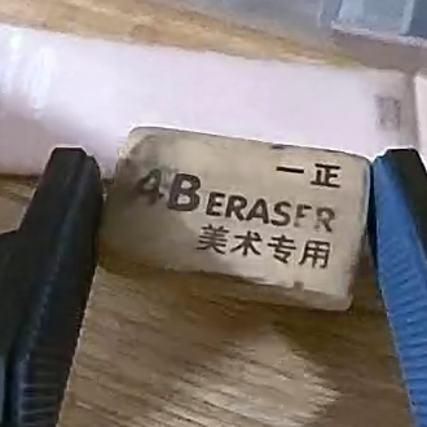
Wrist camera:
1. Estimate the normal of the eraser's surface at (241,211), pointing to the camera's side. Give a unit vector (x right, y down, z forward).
(-0.09, -0.26, -0.96)
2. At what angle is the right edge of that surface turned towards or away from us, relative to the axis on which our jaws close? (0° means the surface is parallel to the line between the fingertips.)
4 degrees towards
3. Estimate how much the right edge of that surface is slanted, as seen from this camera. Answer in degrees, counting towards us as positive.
3
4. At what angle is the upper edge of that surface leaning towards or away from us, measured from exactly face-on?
15 degrees away
